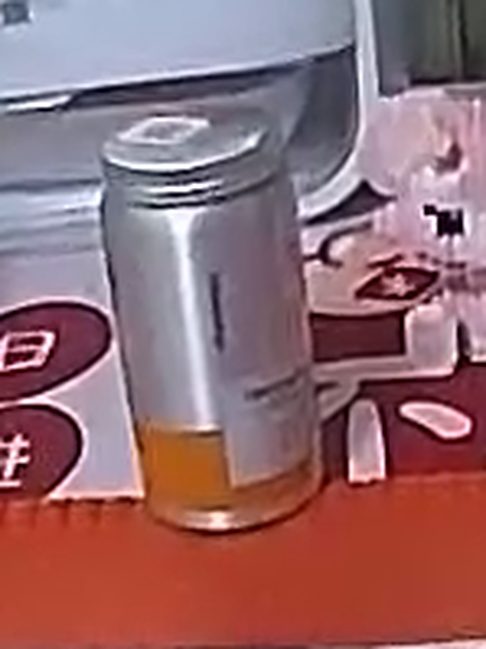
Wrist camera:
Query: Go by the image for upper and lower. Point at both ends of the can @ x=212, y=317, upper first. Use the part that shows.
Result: x=191, y=104 and x=235, y=531
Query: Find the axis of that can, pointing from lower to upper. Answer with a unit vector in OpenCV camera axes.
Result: [-0.10, -0.92, -0.38]
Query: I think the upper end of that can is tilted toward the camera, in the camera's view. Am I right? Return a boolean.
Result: True
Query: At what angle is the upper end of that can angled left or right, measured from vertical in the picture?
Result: 6° left
